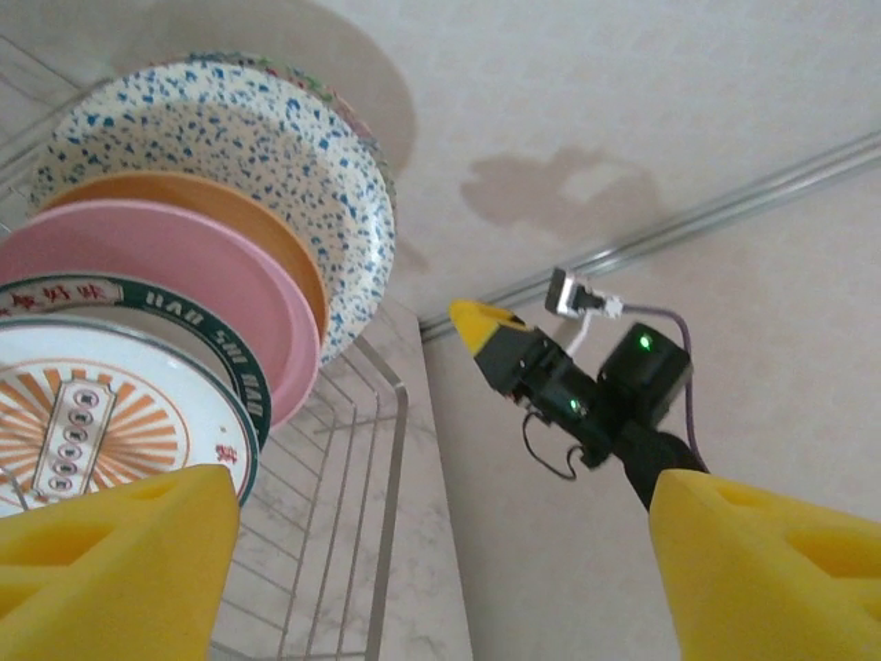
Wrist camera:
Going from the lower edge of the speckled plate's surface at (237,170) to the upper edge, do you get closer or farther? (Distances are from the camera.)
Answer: closer
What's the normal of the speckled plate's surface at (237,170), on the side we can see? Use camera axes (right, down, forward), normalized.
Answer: x=0.35, y=0.45, z=-0.82
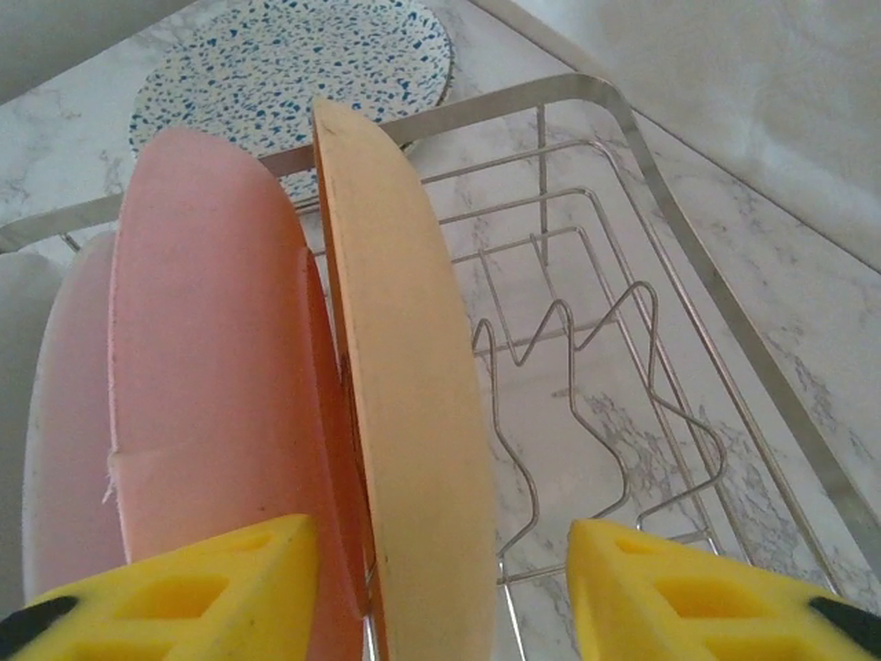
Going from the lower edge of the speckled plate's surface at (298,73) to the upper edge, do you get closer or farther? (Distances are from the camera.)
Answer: farther
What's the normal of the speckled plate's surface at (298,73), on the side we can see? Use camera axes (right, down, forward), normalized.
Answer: x=-0.16, y=-0.46, z=-0.88
